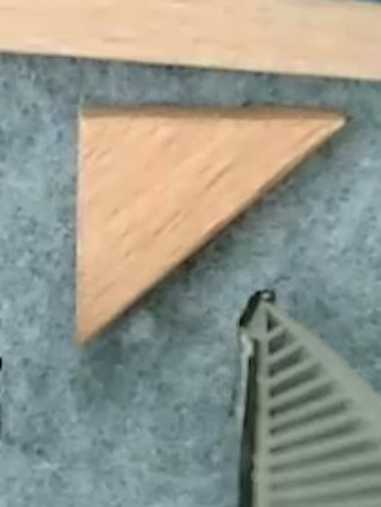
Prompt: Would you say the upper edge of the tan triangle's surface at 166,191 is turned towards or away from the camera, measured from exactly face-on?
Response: Towards.

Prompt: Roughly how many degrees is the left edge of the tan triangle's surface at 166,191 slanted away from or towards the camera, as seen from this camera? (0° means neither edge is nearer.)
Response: 3 deg towards.

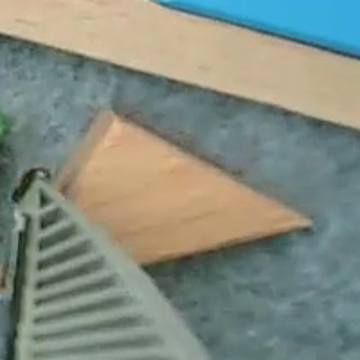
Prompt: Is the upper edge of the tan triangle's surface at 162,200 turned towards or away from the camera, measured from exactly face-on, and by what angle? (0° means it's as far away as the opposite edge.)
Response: 22 deg towards.

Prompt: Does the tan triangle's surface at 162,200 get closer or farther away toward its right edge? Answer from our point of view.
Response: Farther away.

